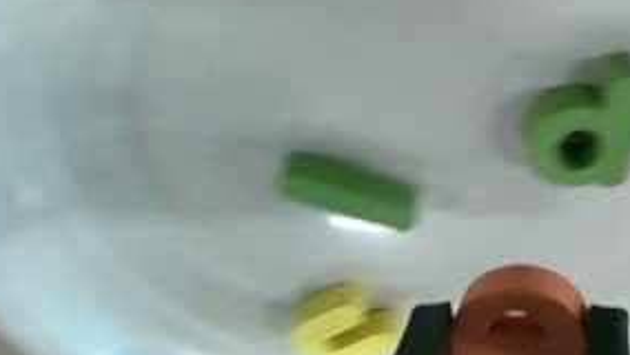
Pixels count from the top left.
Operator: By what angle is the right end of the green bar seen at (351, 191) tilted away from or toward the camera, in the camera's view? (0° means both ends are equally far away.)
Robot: Away from the camera by 9°.
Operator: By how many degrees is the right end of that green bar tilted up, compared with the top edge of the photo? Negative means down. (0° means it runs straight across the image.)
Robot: -18
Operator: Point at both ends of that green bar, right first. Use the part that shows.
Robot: (419, 213) and (280, 167)
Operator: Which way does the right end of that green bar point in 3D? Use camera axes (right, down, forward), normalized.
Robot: x=0.93, y=0.34, z=0.11
